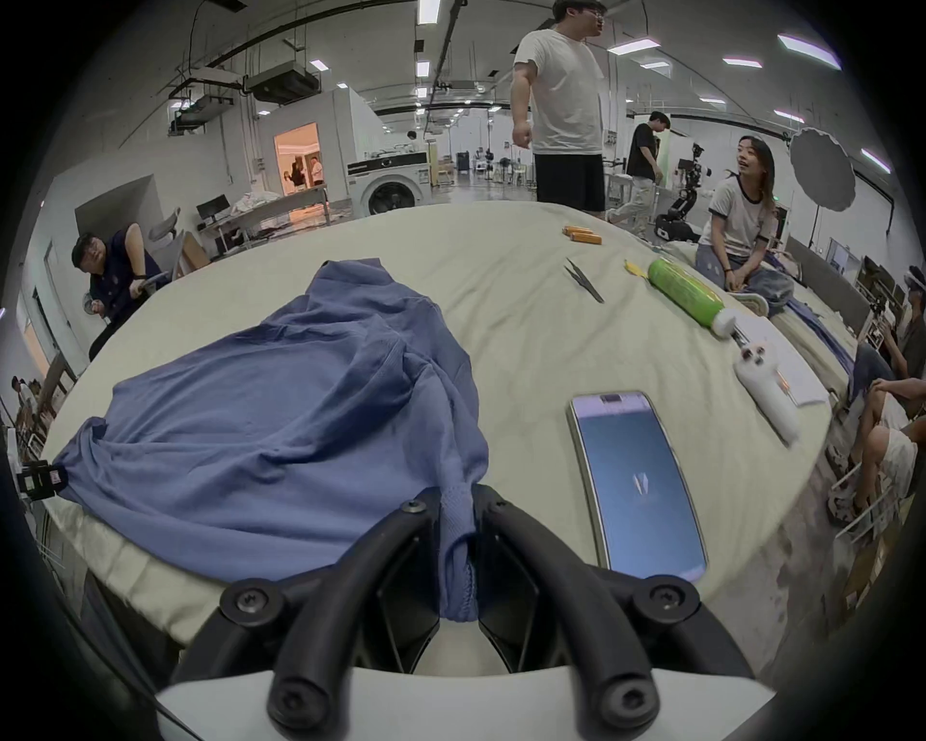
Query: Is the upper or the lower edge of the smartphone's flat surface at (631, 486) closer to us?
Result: Lower
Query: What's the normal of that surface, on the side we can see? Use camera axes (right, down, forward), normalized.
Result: [0.00, -0.70, -0.71]
